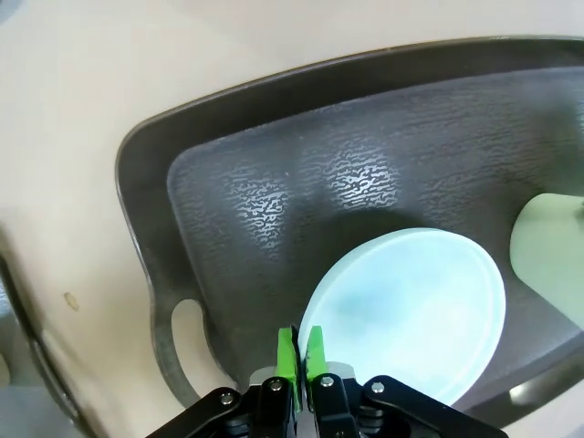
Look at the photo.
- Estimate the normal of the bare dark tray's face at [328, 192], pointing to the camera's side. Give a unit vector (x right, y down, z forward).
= [0.09, 0.21, -0.97]
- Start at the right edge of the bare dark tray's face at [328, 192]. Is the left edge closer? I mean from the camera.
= yep
